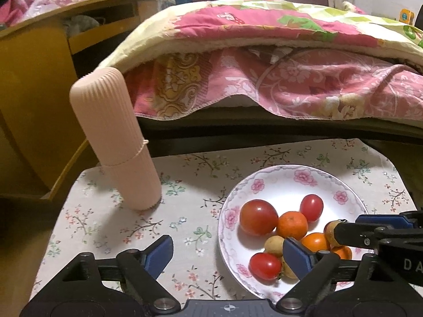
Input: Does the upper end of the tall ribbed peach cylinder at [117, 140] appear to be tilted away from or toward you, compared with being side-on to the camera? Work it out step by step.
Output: Ends: upper [90, 72]; lower [151, 207]
Axis, lower to upper (right, down, forward): [-0.10, -0.74, -0.67]
Result: Toward
